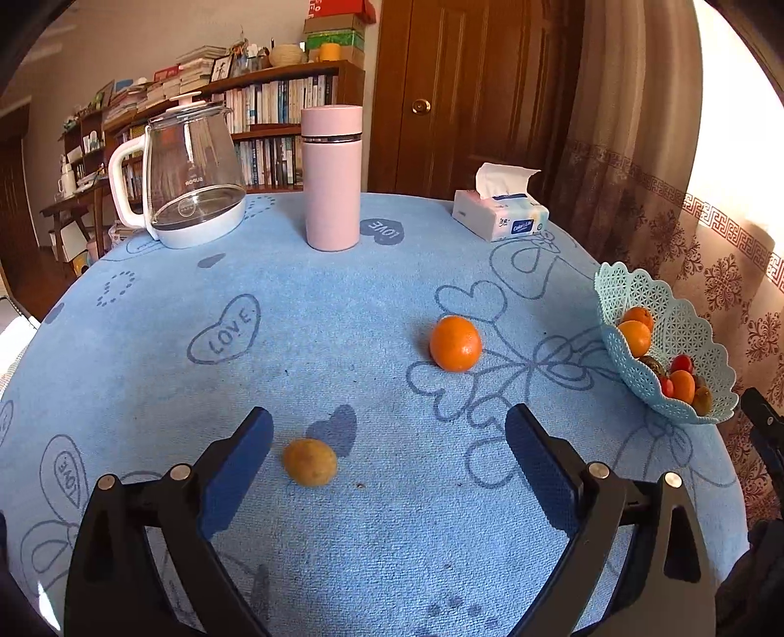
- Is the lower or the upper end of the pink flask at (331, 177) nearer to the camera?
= Upper
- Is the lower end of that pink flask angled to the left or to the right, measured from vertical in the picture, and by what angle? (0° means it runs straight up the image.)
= 2 deg left
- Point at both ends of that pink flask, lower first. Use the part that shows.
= (330, 251) and (335, 105)
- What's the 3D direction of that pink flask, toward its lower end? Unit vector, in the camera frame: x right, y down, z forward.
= (-0.11, 0.75, 0.65)
